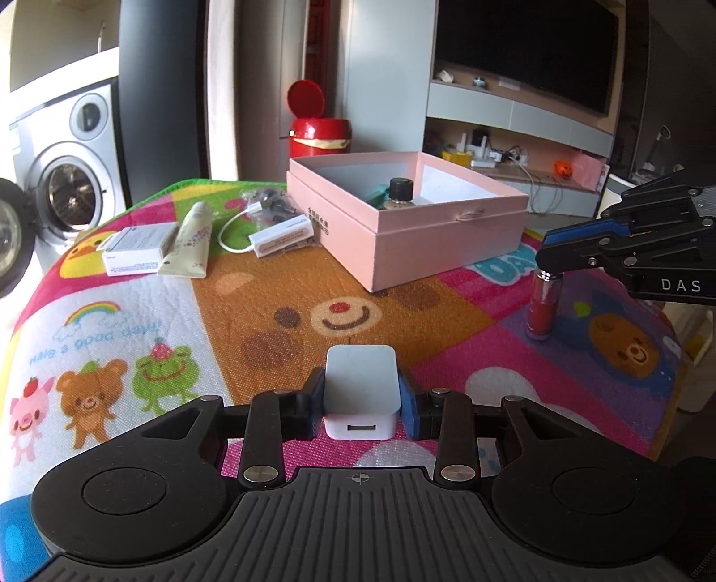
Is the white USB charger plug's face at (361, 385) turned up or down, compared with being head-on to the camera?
up
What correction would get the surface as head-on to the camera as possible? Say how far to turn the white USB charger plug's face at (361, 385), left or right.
turn it 1° right
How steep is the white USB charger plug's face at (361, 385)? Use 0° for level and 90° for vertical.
5°
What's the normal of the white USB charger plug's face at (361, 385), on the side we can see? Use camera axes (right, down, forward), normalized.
(-0.02, -0.81, -0.59)
